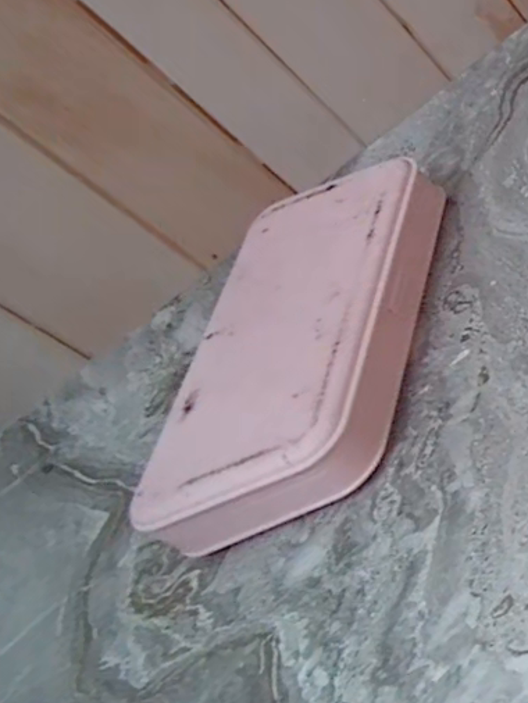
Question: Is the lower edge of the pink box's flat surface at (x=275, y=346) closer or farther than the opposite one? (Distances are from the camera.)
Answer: closer

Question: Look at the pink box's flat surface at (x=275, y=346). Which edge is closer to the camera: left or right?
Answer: right

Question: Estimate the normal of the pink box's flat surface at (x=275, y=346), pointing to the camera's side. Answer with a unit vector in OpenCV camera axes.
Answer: (-0.66, -0.60, -0.44)

